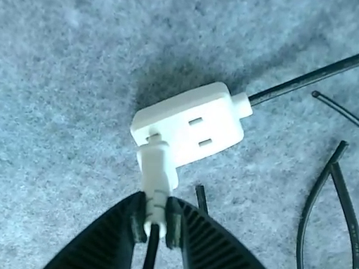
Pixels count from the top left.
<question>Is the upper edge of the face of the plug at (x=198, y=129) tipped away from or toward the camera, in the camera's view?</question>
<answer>toward</answer>
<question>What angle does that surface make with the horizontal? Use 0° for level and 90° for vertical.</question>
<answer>3°</answer>
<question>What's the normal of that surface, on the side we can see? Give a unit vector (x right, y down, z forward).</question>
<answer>(-0.04, 0.50, -0.86)</answer>
